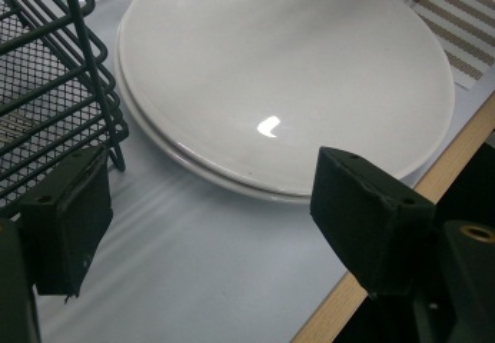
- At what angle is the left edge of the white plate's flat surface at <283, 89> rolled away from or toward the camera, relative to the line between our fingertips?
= Toward the camera by 4°.
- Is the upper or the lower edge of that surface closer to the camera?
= The lower edge.
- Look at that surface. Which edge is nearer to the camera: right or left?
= The left edge.
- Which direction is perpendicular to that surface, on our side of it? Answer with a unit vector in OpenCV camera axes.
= [0.22, -0.42, -0.88]
